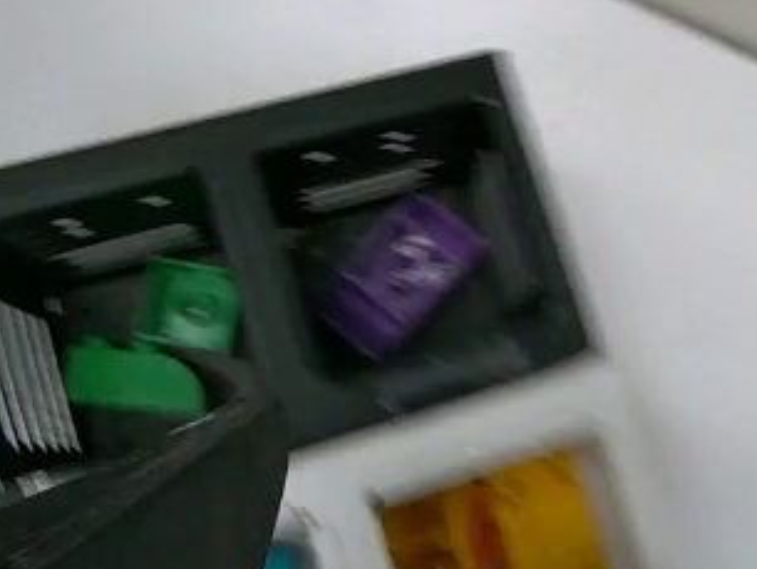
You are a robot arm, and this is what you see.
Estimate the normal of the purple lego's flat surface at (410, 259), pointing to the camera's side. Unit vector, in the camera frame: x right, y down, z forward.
x=0.08, y=-0.20, z=-0.98
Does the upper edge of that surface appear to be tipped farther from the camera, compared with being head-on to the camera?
yes
